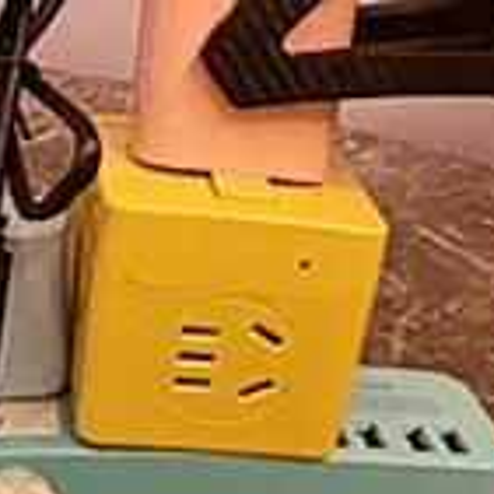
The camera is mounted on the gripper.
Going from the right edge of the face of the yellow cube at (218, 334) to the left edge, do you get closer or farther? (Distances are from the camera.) Closer.
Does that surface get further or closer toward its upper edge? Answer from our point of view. Closer.
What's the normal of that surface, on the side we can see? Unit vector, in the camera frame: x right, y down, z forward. [0.16, 0.39, -0.91]
